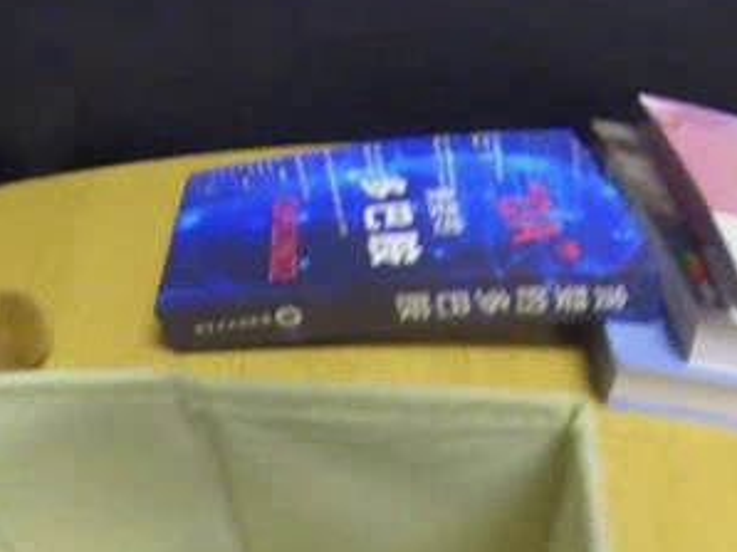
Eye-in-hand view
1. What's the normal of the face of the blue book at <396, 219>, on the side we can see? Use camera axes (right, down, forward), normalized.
[-0.20, -0.78, -0.59]
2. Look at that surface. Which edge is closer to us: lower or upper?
Lower
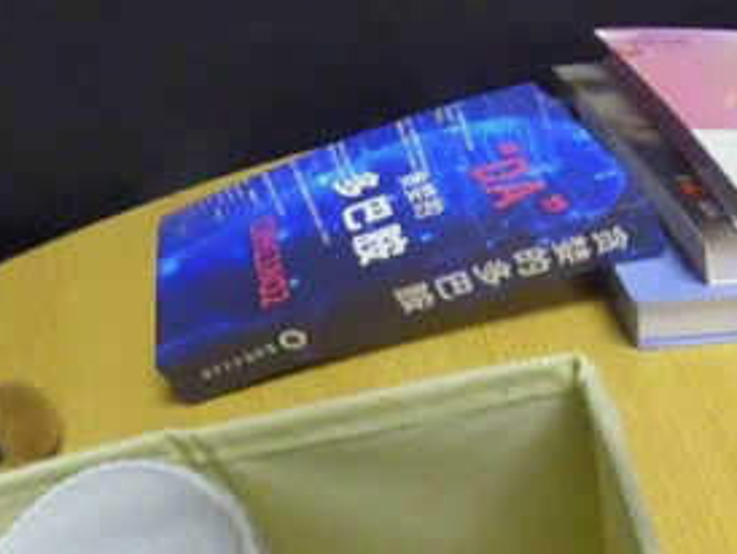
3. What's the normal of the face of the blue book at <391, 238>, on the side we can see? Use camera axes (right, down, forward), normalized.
[-0.40, -0.71, -0.58]
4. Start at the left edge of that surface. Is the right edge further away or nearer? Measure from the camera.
Nearer
